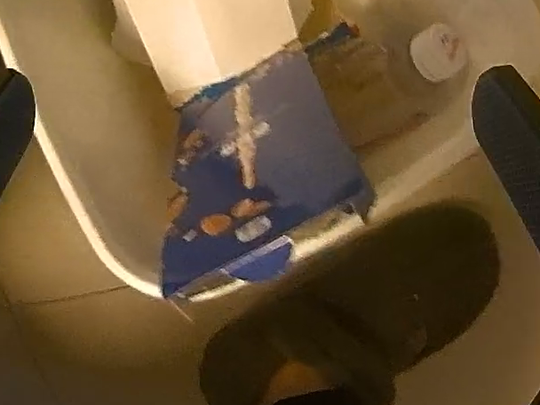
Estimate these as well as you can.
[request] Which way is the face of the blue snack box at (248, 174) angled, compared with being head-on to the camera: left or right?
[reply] Left.
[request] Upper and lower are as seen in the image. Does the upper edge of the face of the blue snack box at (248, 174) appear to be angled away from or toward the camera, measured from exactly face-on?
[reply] Away from the camera.
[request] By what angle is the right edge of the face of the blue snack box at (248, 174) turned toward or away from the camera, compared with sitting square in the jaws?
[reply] 34° toward the camera.
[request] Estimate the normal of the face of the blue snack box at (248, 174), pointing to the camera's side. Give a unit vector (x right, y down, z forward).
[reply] (-0.54, -0.67, -0.51)
